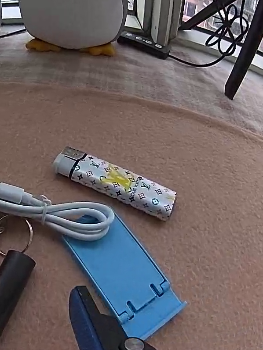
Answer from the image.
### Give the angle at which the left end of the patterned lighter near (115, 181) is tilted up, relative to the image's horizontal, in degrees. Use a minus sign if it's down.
25

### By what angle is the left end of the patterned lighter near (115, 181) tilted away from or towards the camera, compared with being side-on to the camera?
away by 7°

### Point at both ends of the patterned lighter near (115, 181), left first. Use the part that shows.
(56, 156) and (172, 209)

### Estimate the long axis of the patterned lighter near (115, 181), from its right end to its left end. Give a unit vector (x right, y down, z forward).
[-0.92, -0.40, 0.08]

